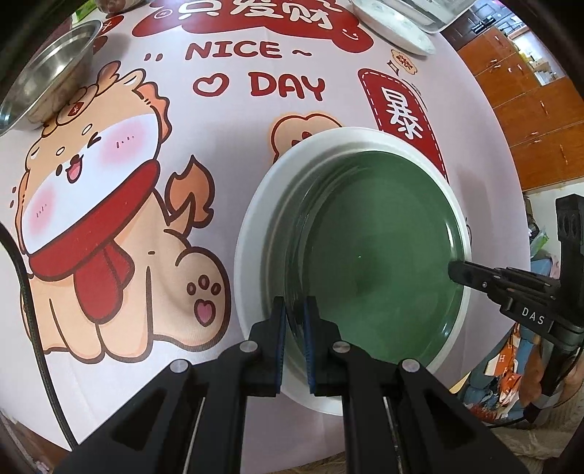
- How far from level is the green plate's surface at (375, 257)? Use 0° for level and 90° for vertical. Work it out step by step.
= Normal (right, down, forward): [0.27, -0.07, -0.96]
Up: [0.28, -0.12, -0.95]
Result: 3 deg
